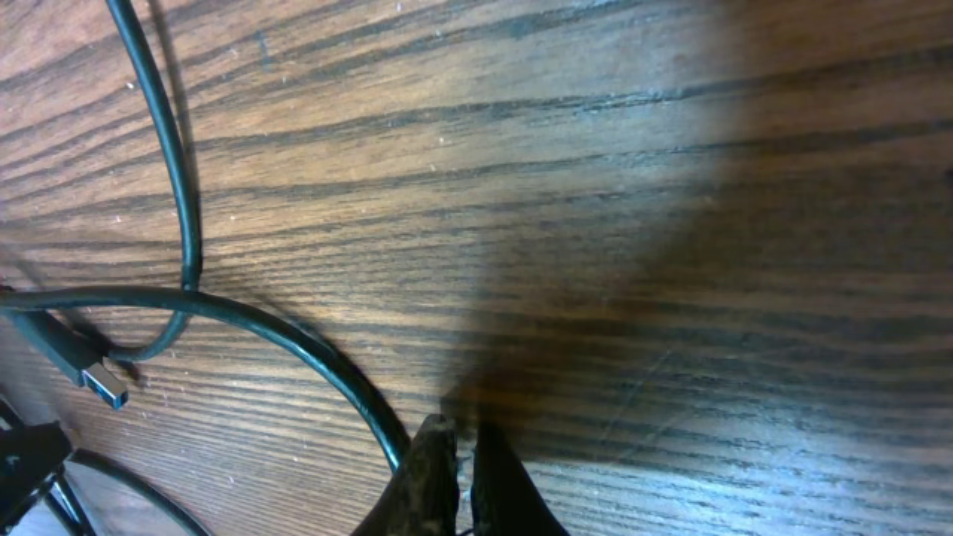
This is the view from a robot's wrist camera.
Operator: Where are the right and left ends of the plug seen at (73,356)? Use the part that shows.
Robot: (125,402) and (15,305)
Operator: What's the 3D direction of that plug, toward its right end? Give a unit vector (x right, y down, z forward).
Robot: (0.76, 0.66, 0.00)
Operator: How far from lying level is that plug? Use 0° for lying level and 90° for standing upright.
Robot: 0 degrees.
